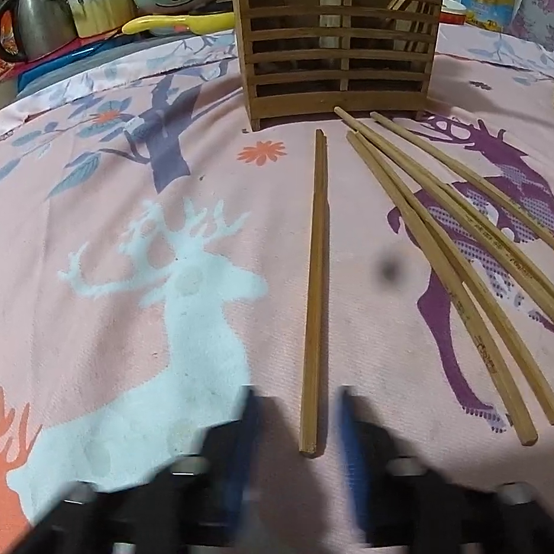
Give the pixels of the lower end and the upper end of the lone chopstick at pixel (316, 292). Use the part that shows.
(308, 456) and (322, 130)
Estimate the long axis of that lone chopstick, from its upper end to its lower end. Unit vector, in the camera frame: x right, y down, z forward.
x=-0.10, y=0.78, z=-0.62
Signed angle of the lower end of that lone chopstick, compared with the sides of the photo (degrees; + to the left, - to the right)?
2
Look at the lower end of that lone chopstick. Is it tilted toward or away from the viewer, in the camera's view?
toward the viewer
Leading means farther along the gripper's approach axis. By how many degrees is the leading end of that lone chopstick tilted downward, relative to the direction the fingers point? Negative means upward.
-40
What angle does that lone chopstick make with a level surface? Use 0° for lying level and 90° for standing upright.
1 degree
